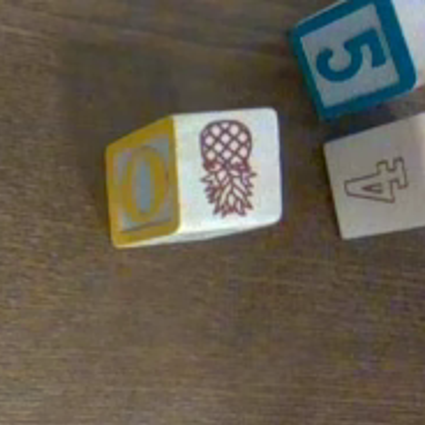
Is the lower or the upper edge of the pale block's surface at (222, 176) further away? Upper.
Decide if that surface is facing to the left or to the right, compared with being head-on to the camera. Right.
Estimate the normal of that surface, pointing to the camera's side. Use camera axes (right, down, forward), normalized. (0.63, -0.15, -0.76)
